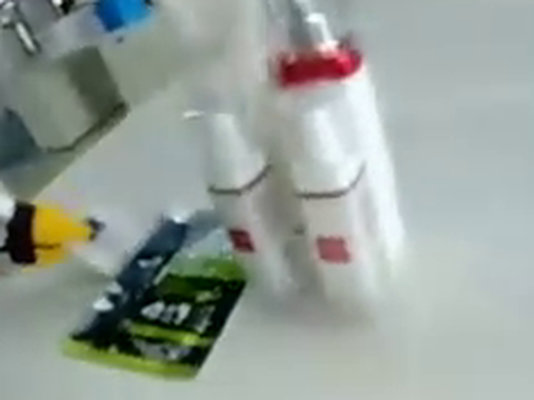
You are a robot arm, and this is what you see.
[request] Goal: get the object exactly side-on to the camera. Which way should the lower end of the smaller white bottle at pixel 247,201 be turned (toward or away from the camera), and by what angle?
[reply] Turn it toward the camera by 25°.
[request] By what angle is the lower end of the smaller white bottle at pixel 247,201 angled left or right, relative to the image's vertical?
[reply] Right by 20°.
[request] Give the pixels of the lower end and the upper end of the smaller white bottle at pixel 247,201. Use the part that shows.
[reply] 280,295 and 212,108
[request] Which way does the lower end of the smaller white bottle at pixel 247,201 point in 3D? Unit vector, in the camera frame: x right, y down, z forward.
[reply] [0.29, 0.86, 0.42]
